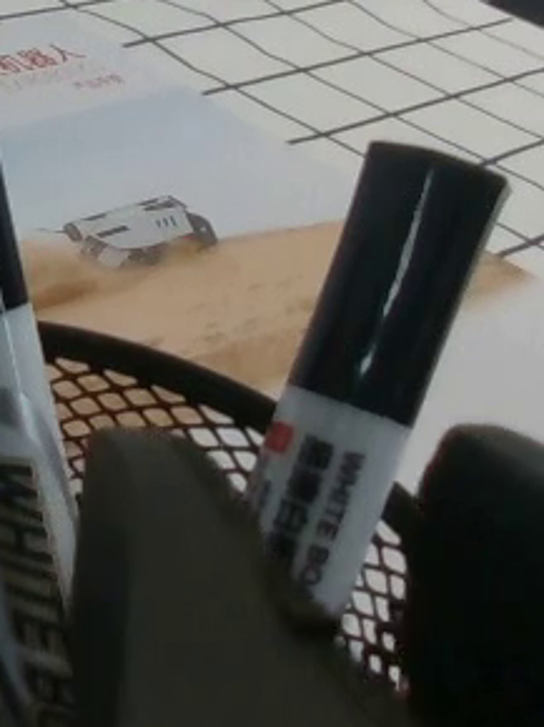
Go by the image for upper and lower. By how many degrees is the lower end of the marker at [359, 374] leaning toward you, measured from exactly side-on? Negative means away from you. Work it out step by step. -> Ends: lower [277, 591]; upper [443, 153]
Axis, upper to lower (right, down, forward): [-0.34, 0.94, 0.05]
Result: -2
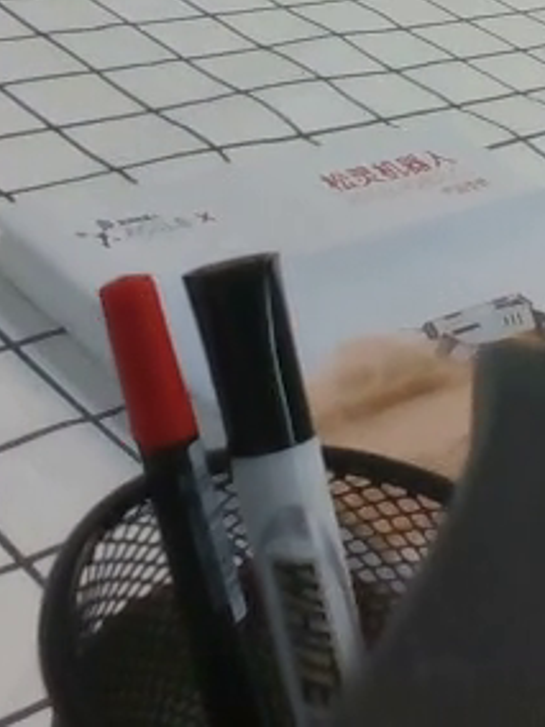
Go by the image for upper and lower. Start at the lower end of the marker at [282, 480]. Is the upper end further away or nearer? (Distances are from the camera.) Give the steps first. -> Ends: upper [231, 260]; lower [335, 717]
Axis, lower to upper (right, down, forward): [-0.23, -0.97, -0.08]
Result: nearer
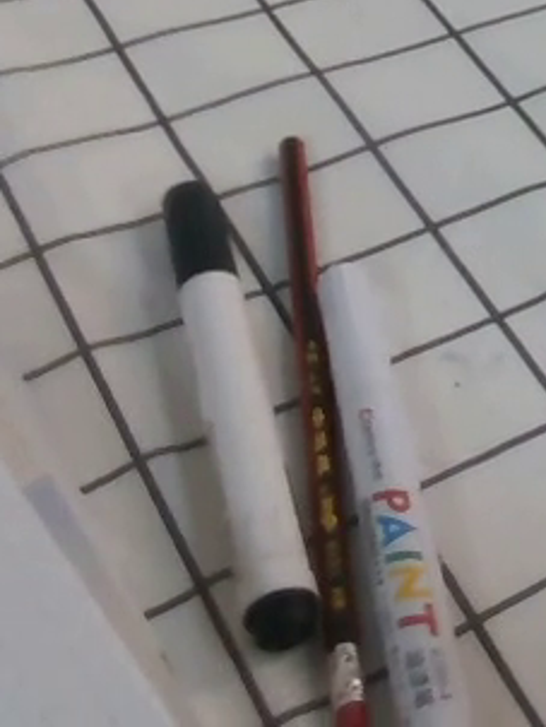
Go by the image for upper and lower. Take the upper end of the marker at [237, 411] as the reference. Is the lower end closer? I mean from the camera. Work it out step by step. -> Ends: lower [289, 647]; upper [185, 182]
Axis, upper to lower (right, down, forward): [0.19, 0.73, -0.66]
Result: yes
